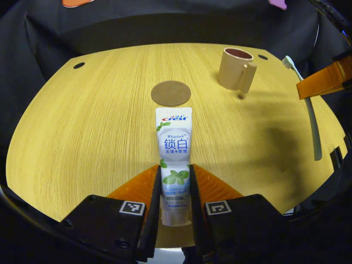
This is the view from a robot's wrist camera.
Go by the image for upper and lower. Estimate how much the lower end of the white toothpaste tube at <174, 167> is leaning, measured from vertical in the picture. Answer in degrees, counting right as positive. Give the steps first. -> Ends: lower <176, 226>; upper <174, 107>
Result: 1
